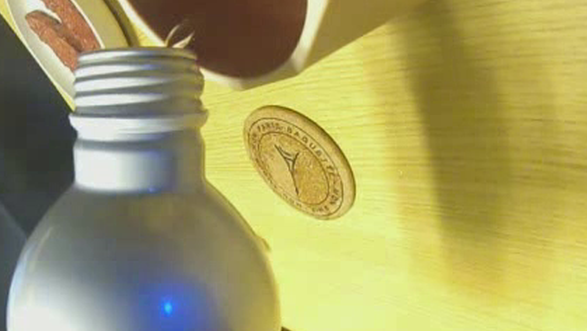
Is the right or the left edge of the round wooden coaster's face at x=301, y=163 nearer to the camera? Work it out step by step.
Normal (right, down, forward): [-0.64, 0.53, -0.55]
Result: the right edge
